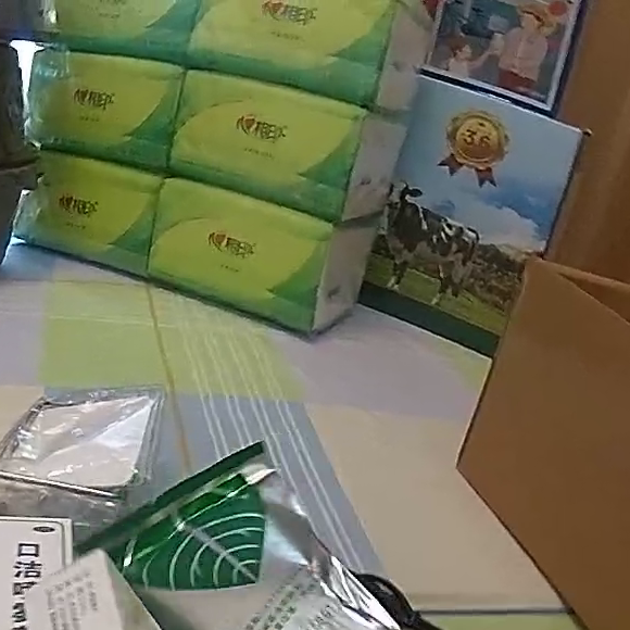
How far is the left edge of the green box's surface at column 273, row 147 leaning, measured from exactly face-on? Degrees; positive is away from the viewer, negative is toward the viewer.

24

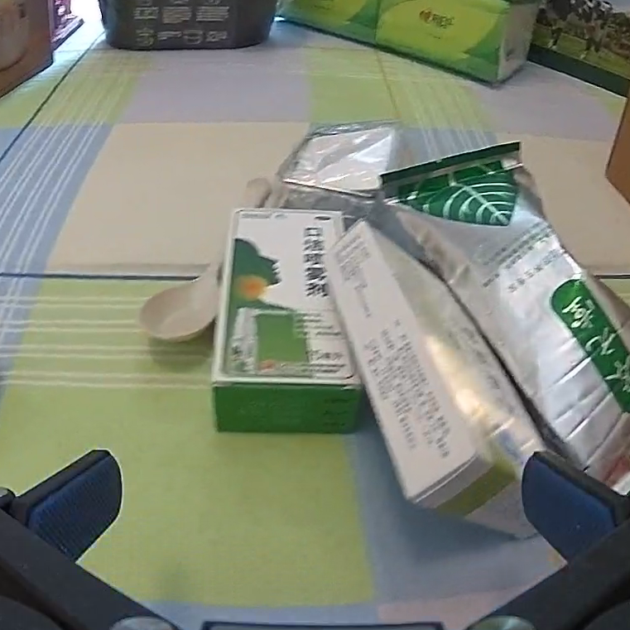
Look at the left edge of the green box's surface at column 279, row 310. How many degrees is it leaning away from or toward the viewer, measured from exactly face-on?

toward by 2 degrees

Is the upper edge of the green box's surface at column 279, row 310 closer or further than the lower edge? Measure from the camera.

further

